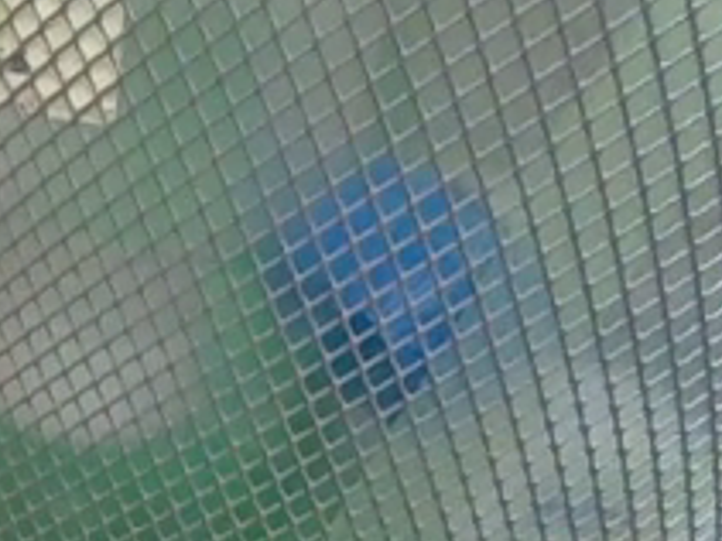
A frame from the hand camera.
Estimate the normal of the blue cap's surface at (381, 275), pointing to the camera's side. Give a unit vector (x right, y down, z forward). [0.10, 0.51, -0.85]
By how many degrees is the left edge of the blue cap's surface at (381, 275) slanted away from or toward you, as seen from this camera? Toward me by 7°.
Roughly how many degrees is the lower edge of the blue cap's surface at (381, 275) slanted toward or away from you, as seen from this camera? Away from me by 31°.
